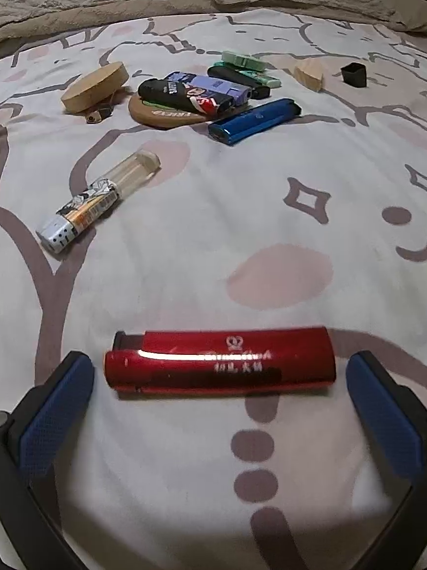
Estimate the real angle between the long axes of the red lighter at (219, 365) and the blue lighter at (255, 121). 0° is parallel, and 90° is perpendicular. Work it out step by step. Ends: left (103, 365); right (335, 355)
Axis, right to left (right, down, forward): x=-1.00, y=0.04, z=0.00
Other ends: right (299, 104); left (211, 139)
Other axis, left to right: x=0.74, y=-0.58, z=0.34
Result: 40 deg
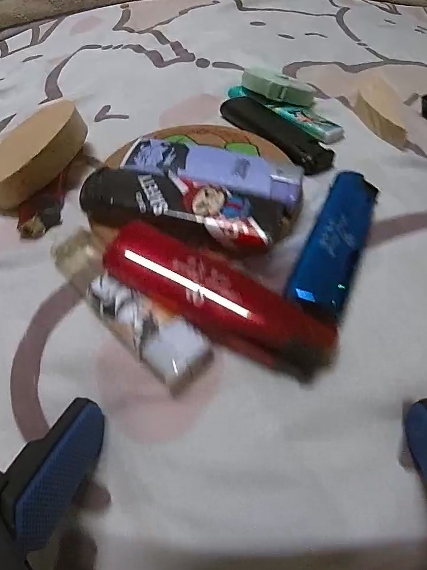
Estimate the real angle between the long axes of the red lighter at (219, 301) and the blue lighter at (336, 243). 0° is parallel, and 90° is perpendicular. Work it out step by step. Ends: left (113, 237); right (326, 364)
Axis, right to left (right, down, forward): x=-0.85, y=-0.50, z=0.19
Other ends: upper (361, 174); lower (309, 312)
Other axis, lower to upper: x=0.45, y=-0.74, z=0.49
Result: 86 deg
